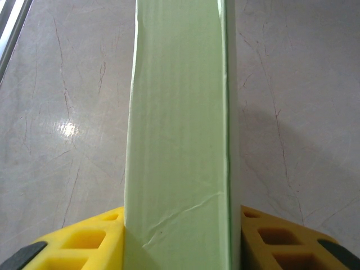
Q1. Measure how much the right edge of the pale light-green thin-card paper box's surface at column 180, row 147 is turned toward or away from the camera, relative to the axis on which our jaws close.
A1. toward by 4°

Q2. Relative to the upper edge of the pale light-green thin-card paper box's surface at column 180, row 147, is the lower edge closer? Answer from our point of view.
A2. yes

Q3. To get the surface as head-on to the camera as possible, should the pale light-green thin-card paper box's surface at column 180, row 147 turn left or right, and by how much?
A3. turn it right by 4°

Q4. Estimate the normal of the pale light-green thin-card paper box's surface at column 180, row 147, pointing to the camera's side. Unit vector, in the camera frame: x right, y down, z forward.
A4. (-0.08, -0.22, -0.97)

